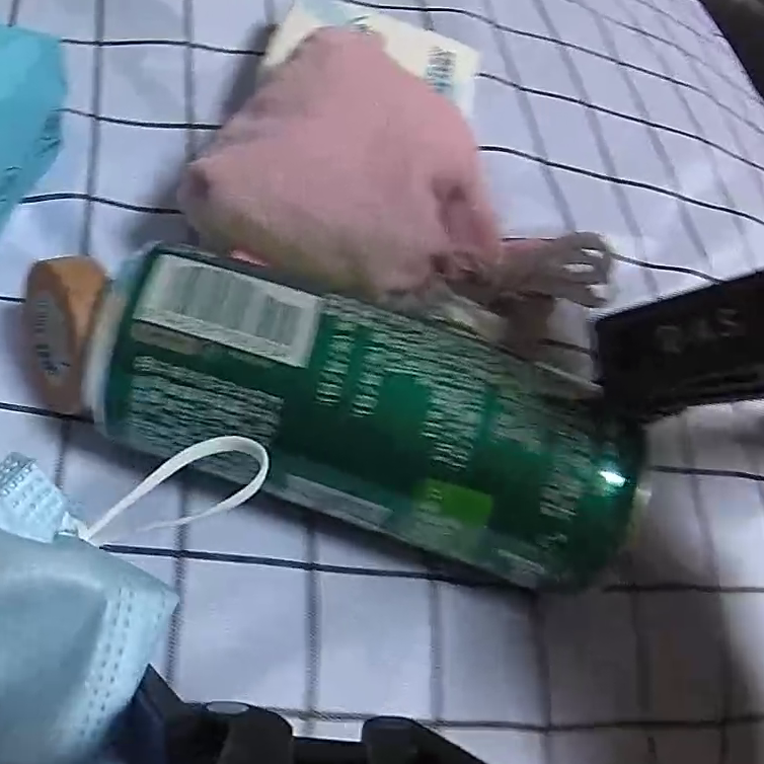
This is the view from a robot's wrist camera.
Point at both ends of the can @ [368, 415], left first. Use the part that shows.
[91, 317] and [632, 531]
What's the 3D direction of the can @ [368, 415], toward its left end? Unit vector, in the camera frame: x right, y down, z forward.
x=-0.94, y=-0.34, z=-0.09
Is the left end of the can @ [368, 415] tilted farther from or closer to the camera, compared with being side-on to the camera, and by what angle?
closer by 6°
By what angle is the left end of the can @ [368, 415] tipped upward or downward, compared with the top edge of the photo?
up by 22°
